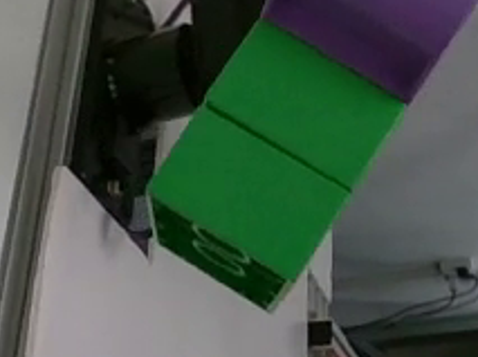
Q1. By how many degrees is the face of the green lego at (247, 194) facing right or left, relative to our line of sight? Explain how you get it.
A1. Normal (right, down, forward): [0.05, -0.21, -0.98]
Result: Right by 4°

